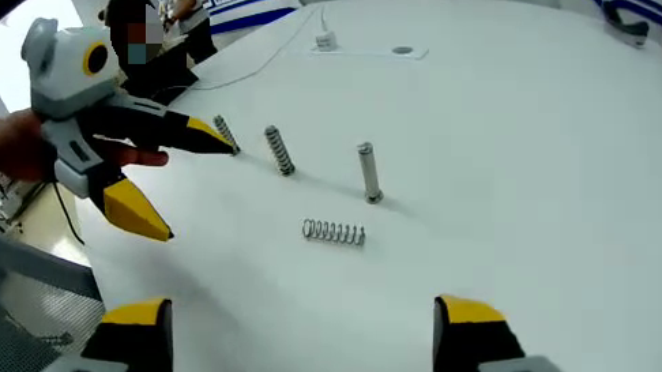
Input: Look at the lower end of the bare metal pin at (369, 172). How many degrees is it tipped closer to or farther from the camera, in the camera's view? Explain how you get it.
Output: Ends: lower (374, 203); upper (364, 142)
Axis, upper to lower (right, down, forward): (0.21, 0.69, 0.70)
Result: 44° farther from the camera
